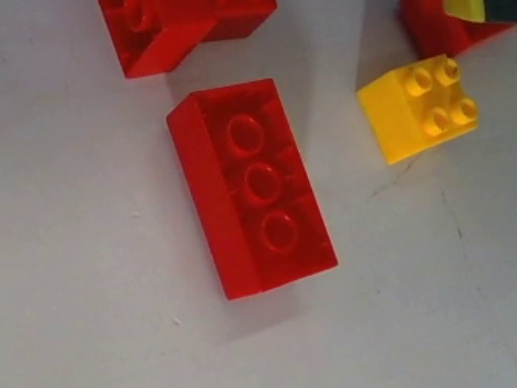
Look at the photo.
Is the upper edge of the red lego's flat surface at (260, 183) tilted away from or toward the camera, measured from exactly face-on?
Away.
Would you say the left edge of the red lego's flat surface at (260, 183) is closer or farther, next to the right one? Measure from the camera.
Closer.
